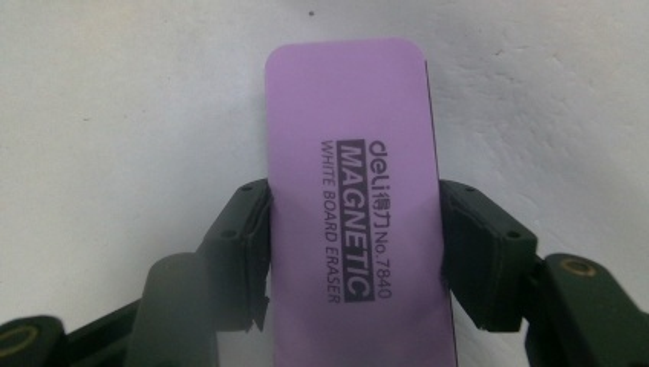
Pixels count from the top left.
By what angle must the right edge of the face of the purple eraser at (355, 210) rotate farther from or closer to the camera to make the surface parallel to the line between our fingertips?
turn it 2° farther from the camera
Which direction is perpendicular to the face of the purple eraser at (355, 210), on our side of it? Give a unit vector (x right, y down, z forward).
[-0.03, -0.12, -0.99]
